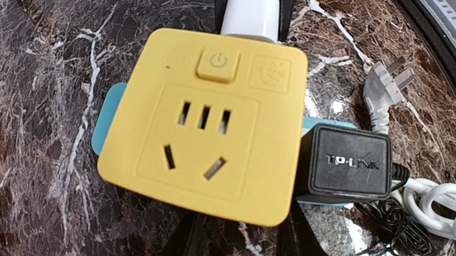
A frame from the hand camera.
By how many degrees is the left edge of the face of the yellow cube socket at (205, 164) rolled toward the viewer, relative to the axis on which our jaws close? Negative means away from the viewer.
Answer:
-3
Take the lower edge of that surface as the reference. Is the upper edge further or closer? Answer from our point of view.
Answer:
further
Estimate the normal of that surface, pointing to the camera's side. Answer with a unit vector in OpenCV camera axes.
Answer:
[-0.05, -0.29, -0.95]
